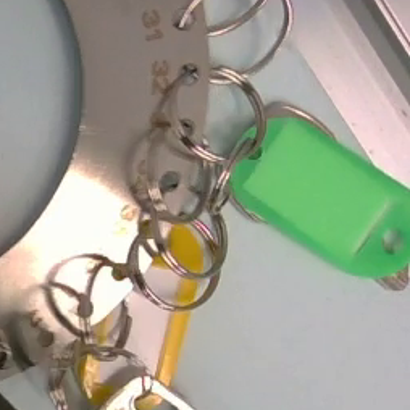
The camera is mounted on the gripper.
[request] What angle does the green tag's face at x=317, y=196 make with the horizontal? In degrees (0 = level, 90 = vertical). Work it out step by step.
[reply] Normal (right, down, forward): x=0.37, y=0.06, z=-0.93
Up: x=0.39, y=0.03, z=-0.92
Result: 2°.
